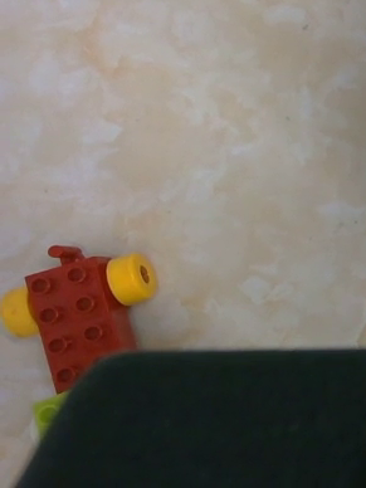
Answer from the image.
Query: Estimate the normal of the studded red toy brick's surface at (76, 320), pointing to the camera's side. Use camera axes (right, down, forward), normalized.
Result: x=-0.29, y=-0.11, z=-0.95
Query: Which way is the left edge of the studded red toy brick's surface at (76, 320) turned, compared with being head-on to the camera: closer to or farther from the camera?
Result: Farther from the camera.
